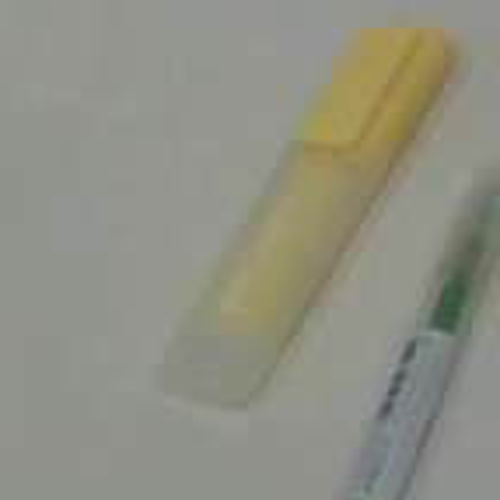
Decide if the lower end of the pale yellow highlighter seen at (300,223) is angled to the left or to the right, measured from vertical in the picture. left
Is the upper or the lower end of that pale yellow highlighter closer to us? lower
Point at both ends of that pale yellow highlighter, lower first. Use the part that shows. (192,400) and (419,28)
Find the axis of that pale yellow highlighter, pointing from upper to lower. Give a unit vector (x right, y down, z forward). x=-0.42, y=0.83, z=-0.35
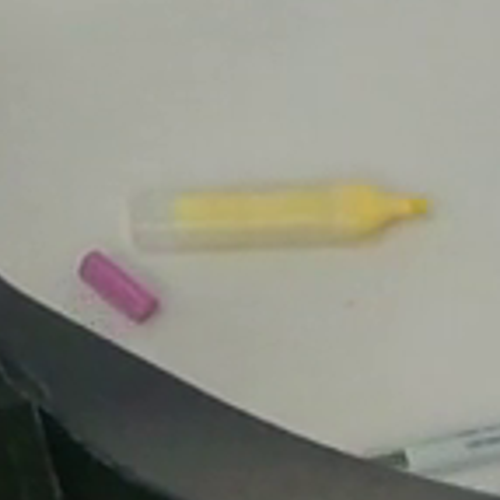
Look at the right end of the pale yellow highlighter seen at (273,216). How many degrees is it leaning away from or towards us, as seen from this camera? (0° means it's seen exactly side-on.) 1 degree towards
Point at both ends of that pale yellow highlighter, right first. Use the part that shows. (428,207) and (130,225)
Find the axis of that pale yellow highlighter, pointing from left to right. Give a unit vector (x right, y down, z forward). x=1.00, y=-0.09, z=-0.04
